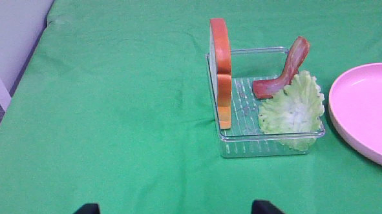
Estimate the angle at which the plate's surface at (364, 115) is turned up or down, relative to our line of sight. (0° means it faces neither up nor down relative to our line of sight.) Up by 46 degrees.
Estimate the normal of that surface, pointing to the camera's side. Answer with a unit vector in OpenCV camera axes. [-0.01, -0.71, -0.71]
